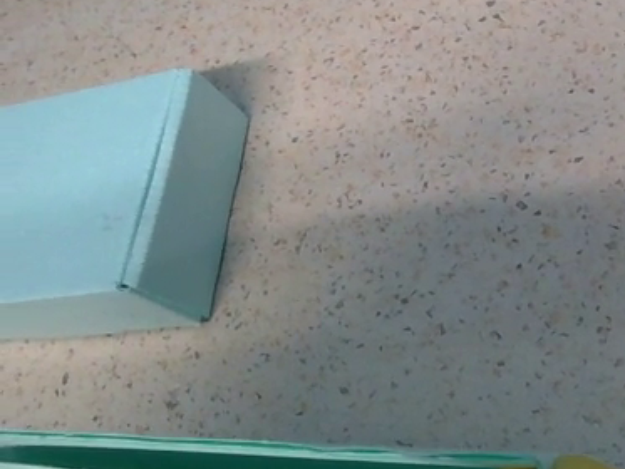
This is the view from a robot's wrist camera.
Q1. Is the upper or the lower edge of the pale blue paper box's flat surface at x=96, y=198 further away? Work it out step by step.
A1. Normal (right, down, forward): [-0.55, -0.39, -0.74]
Result: upper

